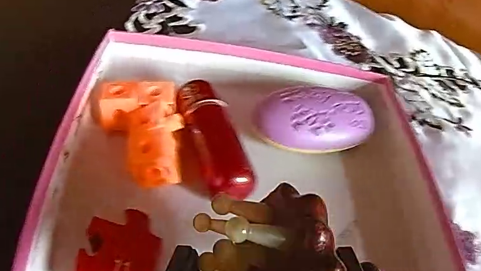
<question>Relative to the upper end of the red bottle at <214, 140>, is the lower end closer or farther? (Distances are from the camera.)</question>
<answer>closer</answer>
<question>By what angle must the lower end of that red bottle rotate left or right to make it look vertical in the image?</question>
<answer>turn it left by 20°</answer>
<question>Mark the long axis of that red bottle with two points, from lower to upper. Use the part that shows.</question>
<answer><237, 201> and <193, 79></answer>
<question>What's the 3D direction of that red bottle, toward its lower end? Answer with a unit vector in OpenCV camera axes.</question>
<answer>(0.32, 0.78, -0.53)</answer>
